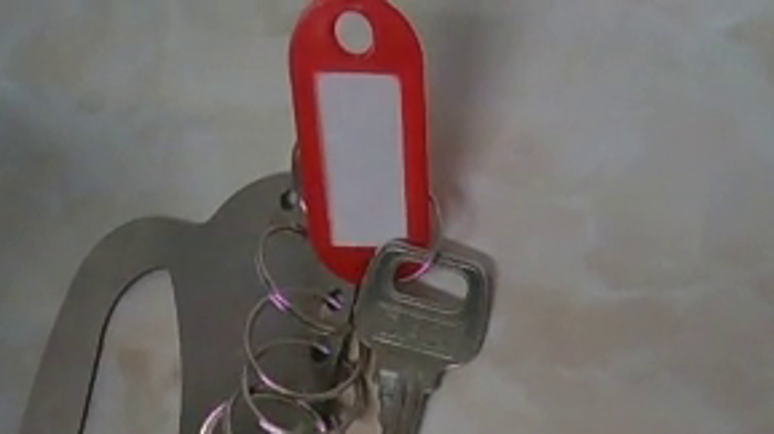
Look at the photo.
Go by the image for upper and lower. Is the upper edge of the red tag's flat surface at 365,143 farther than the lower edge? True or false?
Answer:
false
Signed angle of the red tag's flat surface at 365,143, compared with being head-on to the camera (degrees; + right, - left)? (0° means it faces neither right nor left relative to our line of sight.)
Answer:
-8
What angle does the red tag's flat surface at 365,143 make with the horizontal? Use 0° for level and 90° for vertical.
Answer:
48 degrees
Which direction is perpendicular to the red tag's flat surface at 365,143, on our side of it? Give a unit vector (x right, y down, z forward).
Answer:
(-0.12, 0.37, -0.92)
